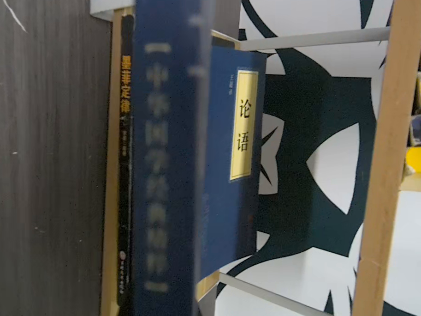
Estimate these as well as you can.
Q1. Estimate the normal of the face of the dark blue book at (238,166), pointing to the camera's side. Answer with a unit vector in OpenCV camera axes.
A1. x=0.80, y=0.20, z=-0.57

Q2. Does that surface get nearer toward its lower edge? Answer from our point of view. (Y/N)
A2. N

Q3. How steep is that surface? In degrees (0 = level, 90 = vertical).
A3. 7 degrees

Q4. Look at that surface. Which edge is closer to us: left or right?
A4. left

